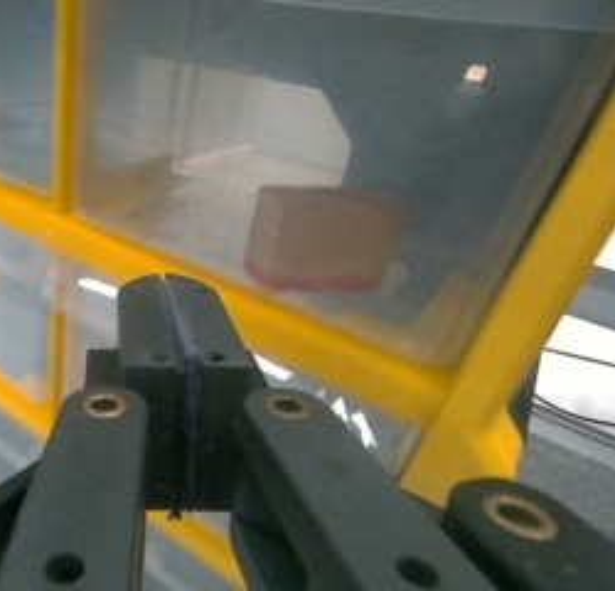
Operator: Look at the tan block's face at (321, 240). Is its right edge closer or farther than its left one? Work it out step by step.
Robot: Normal (right, down, forward): [-0.39, 0.35, -0.85]
Result: Closer
